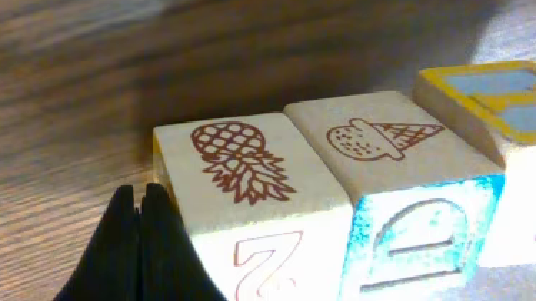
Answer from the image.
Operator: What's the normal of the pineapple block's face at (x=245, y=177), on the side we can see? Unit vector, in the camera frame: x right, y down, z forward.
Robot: x=0.11, y=-0.73, z=-0.68
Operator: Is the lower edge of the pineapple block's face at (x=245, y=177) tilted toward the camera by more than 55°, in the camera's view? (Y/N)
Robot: N
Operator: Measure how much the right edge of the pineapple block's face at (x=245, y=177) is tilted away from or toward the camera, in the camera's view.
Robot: away from the camera by 7°
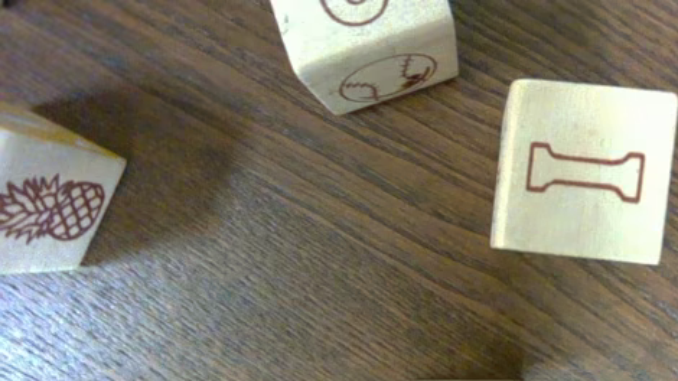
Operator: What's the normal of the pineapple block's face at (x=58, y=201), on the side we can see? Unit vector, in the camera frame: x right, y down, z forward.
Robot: x=0.84, y=0.45, z=-0.31
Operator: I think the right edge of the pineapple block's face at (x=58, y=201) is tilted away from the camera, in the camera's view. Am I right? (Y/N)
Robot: Y
